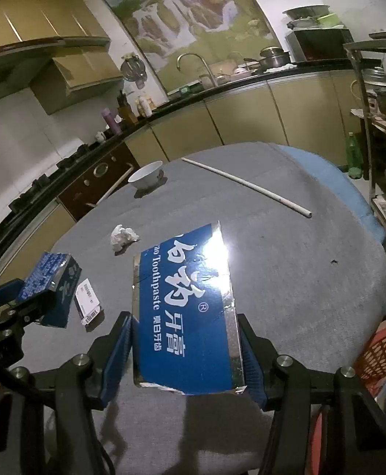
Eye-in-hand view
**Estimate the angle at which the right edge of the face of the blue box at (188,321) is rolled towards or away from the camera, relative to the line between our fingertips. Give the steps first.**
Normal (right, down, forward): x=-0.29, y=-0.58, z=-0.76
Line between the fingertips: x=1.00, y=0.01, z=0.06
Result: 20° towards the camera

